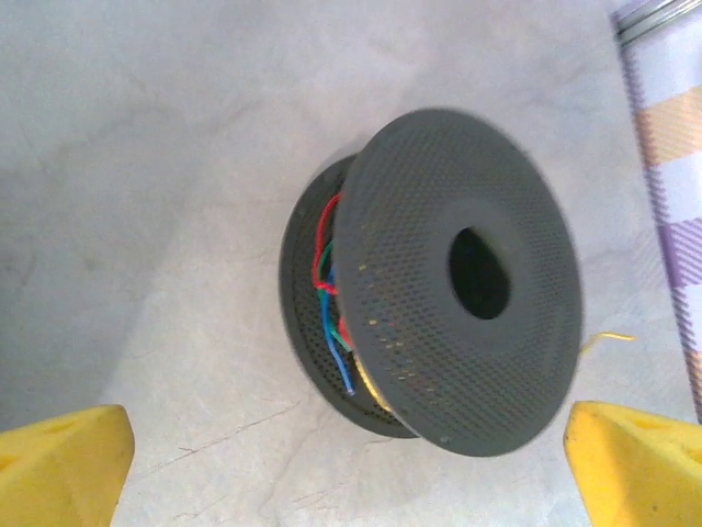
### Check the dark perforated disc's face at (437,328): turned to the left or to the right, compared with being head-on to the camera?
To the right.

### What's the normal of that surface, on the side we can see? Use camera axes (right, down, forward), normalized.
(0.55, -0.18, -0.82)

